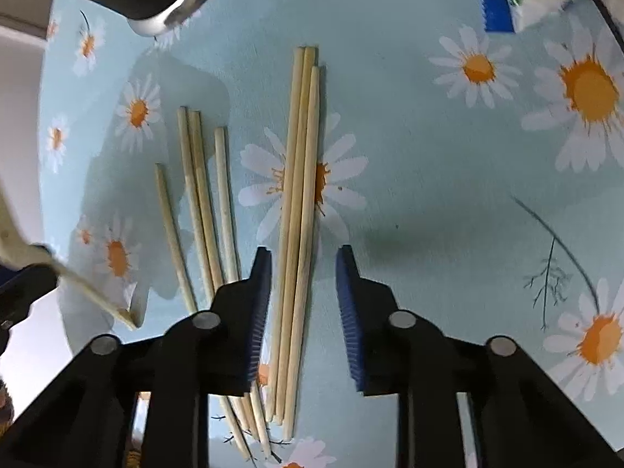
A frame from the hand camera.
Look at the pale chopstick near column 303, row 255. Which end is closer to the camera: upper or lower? upper
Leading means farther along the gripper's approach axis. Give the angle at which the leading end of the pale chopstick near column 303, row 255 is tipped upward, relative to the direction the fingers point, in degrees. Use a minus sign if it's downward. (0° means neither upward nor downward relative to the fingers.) 73
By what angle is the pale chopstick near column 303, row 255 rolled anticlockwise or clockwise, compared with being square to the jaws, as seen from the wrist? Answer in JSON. {"direction": "clockwise", "degrees": 4}
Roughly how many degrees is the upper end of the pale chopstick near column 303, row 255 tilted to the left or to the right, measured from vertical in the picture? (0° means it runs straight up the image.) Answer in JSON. {"direction": "right", "degrees": 4}
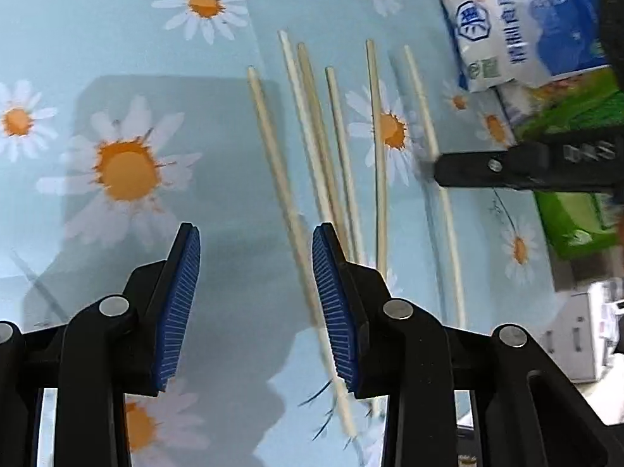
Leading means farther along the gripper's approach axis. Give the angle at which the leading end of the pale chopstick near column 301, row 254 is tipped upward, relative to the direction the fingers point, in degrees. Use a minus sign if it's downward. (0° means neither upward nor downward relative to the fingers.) 58
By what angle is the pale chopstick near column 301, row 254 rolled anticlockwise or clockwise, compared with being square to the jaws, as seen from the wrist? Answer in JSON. {"direction": "anticlockwise", "degrees": 17}
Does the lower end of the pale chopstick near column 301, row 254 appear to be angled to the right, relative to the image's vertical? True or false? true
